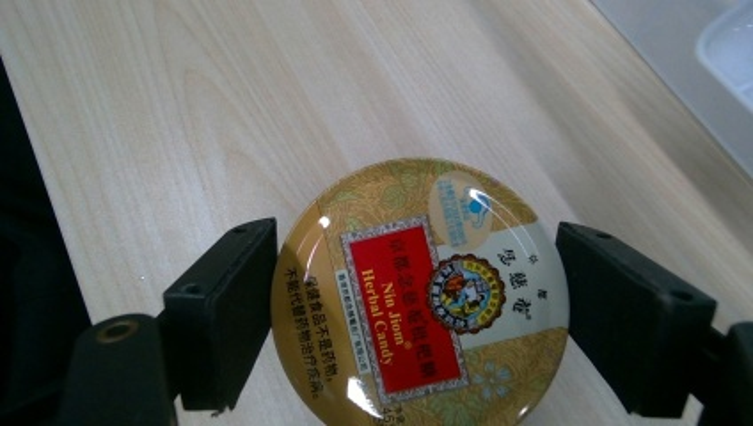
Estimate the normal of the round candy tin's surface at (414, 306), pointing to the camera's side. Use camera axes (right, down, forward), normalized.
[-0.02, -0.11, -0.99]
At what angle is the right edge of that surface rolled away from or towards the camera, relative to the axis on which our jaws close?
Towards by 2 degrees
